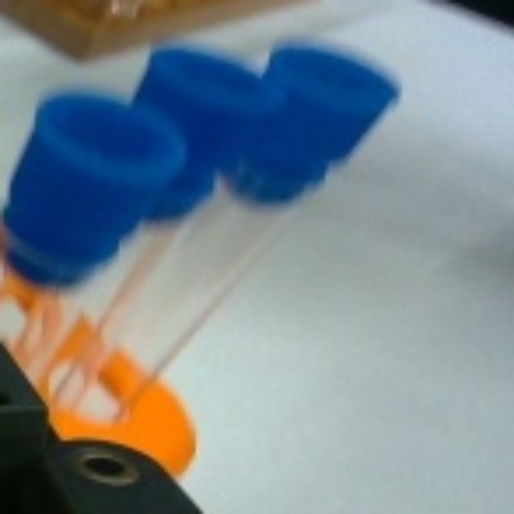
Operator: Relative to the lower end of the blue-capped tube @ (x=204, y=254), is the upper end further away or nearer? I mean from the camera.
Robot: Nearer.
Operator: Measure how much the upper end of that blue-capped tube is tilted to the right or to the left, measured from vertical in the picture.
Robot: To the right by 39 degrees.
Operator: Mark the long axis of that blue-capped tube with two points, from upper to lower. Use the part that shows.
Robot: (x=362, y=61) and (x=75, y=413)
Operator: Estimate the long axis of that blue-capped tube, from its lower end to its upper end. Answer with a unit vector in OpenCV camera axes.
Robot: [0.51, -0.68, -0.52]
